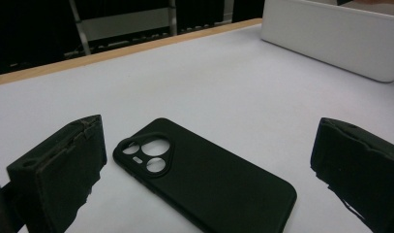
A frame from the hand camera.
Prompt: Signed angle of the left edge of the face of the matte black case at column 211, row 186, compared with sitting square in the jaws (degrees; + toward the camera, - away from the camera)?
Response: 0

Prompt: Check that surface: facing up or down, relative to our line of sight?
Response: up

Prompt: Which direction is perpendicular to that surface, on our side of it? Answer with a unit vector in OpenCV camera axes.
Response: (0.03, -0.77, -0.63)

